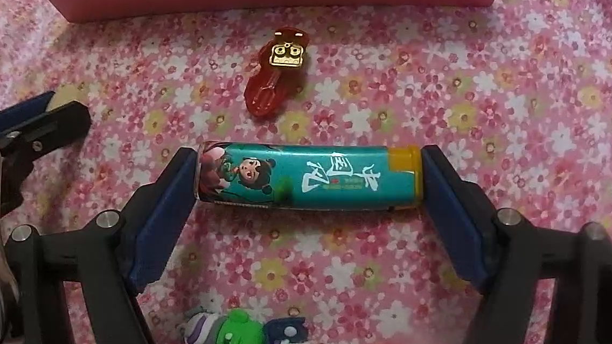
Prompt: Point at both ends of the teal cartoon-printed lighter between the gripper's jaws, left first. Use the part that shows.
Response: <196, 172> and <422, 175>

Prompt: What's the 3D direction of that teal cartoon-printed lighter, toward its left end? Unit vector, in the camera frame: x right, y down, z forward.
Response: x=-1.00, y=-0.02, z=0.05

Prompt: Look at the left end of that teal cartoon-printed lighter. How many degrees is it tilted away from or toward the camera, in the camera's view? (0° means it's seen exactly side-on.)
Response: 3 deg away

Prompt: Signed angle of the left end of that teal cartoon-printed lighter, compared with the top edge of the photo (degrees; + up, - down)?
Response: 1

